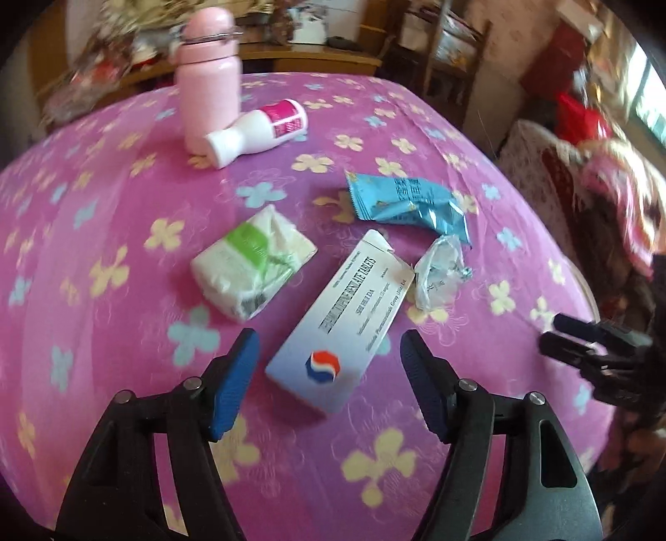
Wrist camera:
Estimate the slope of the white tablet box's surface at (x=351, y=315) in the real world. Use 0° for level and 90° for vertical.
4 degrees
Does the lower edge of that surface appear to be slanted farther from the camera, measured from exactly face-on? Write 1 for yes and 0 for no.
0
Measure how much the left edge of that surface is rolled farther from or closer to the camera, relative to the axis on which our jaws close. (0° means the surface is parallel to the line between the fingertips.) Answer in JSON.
{"direction": "closer", "degrees": 8}
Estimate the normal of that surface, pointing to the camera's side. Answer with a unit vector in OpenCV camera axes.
(0.16, -0.48, -0.86)
